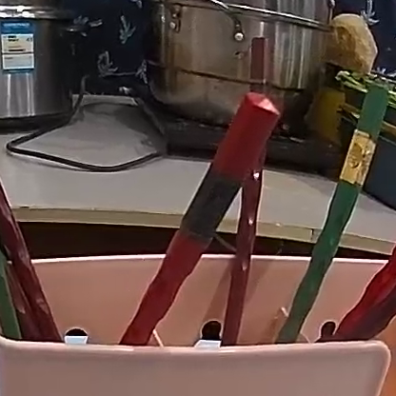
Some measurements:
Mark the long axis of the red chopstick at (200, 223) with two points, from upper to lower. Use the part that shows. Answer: (267, 97) and (129, 347)
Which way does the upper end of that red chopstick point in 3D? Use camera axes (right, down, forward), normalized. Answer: [0.41, -0.75, -0.51]
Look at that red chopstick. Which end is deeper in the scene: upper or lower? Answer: the lower end
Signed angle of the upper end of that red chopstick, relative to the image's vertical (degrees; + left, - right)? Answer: -29
